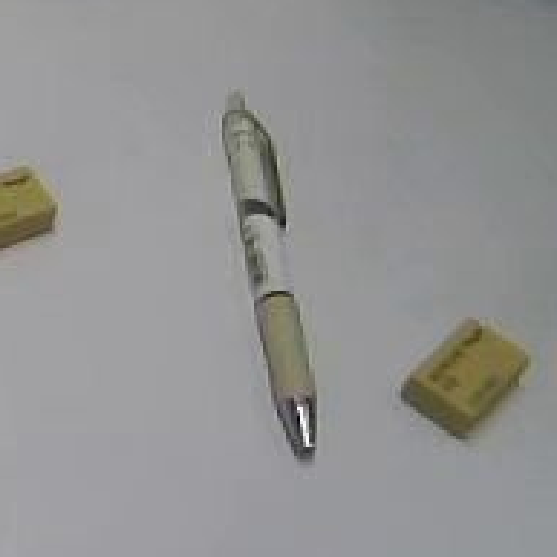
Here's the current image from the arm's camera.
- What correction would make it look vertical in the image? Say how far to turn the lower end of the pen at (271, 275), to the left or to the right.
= turn it left by 10°
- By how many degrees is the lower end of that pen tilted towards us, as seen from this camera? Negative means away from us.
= 41
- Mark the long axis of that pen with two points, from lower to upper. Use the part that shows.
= (304, 458) and (238, 93)
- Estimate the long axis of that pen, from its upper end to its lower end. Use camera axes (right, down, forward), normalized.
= (0.14, 0.76, -0.64)
